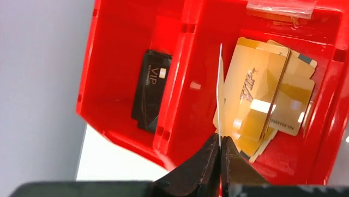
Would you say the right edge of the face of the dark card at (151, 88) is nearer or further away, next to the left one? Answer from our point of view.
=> Nearer
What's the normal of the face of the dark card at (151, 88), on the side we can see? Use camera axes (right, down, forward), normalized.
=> (-0.61, -0.05, -0.79)
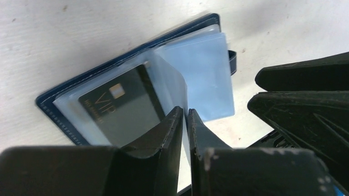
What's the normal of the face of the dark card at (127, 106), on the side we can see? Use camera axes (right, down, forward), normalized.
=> (0.48, 0.48, -0.73)
